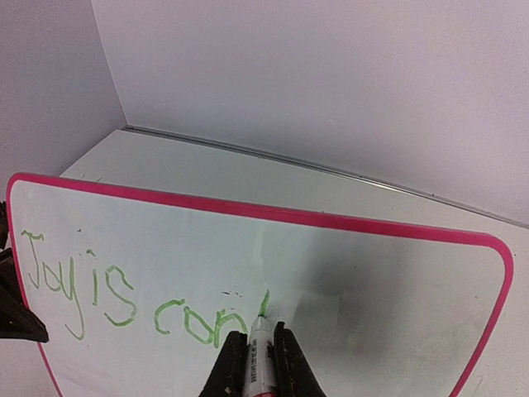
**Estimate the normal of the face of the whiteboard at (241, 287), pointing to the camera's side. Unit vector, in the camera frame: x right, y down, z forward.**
[-0.19, 0.15, -0.97]

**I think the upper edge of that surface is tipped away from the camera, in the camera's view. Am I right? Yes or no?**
No

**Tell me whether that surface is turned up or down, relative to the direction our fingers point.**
Up

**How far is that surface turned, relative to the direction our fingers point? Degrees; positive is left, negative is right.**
13

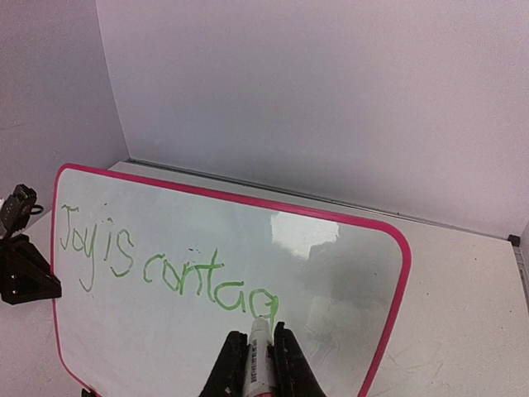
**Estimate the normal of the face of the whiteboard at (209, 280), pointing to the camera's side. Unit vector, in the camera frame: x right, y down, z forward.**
[-0.29, -0.03, -0.96]

